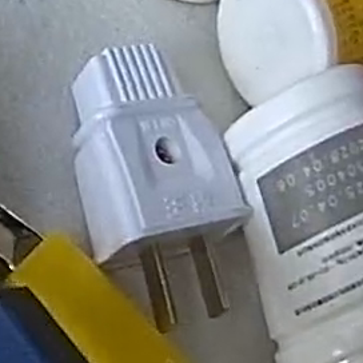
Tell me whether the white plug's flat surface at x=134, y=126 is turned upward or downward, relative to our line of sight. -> upward
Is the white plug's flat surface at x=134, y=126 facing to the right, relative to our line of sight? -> yes
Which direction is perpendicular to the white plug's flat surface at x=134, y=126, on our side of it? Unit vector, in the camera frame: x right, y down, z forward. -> x=0.46, y=-0.46, z=-0.76
